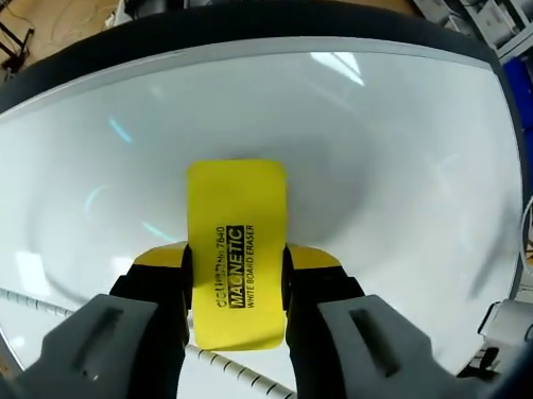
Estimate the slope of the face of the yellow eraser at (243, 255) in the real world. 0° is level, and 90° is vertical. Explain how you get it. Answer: Normal (right, down, forward): x=0.15, y=0.02, z=-0.99
Up: x=0.15, y=0.00, z=-0.99
Result: 1 degree
